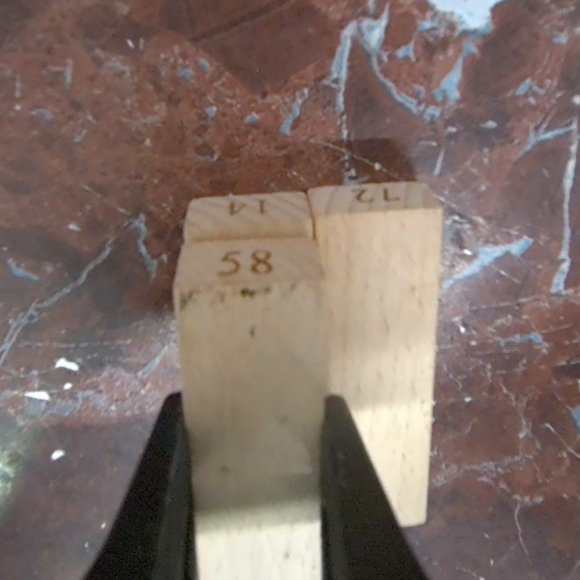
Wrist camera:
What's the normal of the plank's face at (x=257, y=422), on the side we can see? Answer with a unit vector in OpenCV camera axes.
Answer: (0.09, 0.54, -0.84)
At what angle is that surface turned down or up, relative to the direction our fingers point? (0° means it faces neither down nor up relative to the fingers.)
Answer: up by 9°
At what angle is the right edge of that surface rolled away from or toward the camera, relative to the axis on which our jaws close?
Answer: away by 2°
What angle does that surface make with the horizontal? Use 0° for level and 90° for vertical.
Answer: 2°
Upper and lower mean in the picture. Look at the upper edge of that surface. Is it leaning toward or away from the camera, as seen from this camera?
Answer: toward
